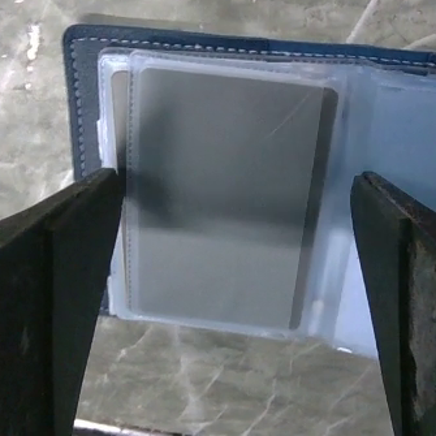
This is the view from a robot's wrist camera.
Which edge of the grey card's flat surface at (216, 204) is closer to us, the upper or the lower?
the upper edge
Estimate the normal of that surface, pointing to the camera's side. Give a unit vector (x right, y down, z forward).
[-0.12, 0.53, -0.84]
